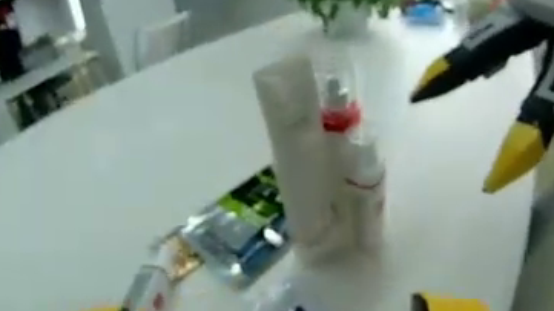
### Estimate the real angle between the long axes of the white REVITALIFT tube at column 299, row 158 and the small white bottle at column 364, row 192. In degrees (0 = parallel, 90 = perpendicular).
3°.

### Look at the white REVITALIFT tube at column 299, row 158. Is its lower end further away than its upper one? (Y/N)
Y

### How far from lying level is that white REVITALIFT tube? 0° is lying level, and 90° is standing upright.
88°.

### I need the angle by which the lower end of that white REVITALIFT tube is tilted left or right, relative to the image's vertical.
10° right.

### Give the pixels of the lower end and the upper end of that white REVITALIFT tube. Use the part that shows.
column 316, row 257 and column 280, row 58

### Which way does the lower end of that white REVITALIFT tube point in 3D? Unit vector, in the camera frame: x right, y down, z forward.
[0.19, 0.83, 0.52]

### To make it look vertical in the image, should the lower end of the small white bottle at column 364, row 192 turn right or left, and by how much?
Turn it 1° left.

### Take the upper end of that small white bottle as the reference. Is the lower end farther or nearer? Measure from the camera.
Farther.

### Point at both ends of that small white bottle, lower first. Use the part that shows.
column 365, row 250 and column 362, row 134

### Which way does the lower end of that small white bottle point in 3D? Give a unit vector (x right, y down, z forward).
[0.17, 0.86, 0.48]

